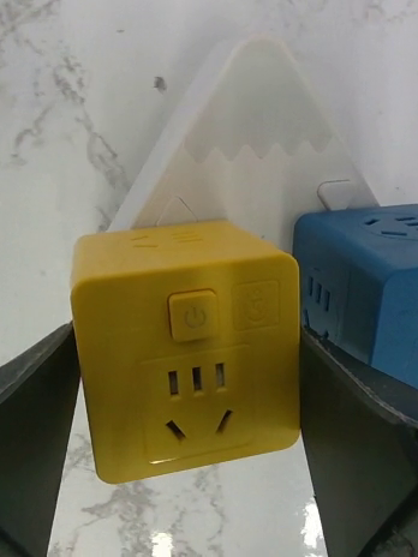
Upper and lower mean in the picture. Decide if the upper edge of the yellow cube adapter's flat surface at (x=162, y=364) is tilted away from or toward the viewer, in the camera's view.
Toward the viewer
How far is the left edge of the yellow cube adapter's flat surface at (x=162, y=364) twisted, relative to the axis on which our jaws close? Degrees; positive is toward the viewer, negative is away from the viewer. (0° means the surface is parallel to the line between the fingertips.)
12
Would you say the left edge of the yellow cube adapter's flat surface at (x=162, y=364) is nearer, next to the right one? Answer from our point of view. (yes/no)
Yes
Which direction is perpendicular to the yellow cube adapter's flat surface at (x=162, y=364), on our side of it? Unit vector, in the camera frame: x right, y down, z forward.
[0.24, 0.23, -0.94]
